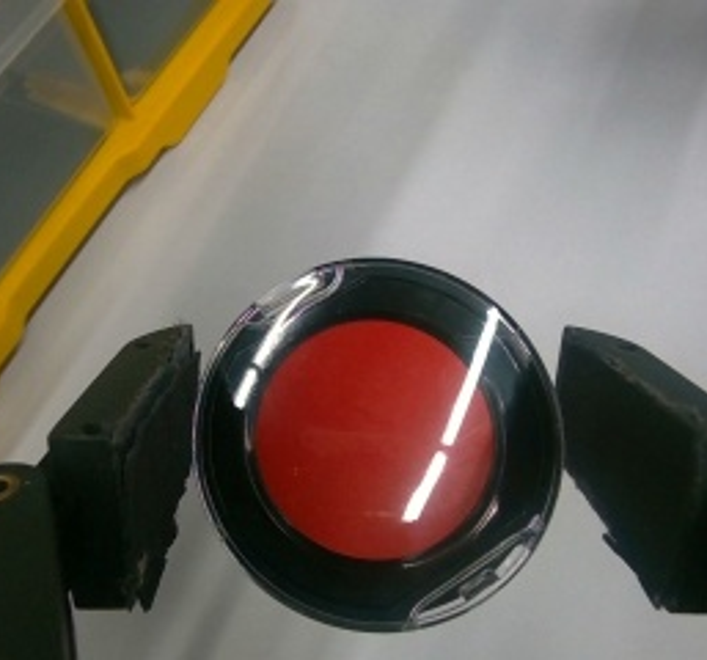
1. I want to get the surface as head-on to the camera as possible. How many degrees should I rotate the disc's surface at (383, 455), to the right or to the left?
Turn it 6 deg to the left
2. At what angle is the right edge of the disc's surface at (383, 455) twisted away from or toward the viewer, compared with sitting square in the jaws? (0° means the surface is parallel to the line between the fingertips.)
0 deg
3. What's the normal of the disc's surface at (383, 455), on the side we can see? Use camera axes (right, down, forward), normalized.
x=0.05, y=-0.29, z=-0.95
